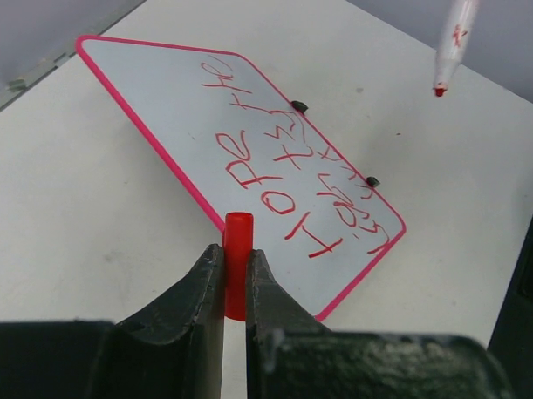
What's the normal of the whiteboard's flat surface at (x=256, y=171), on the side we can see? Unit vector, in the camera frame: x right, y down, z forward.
[0.54, -0.64, -0.55]
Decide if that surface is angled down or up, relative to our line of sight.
up
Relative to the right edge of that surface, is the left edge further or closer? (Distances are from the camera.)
closer
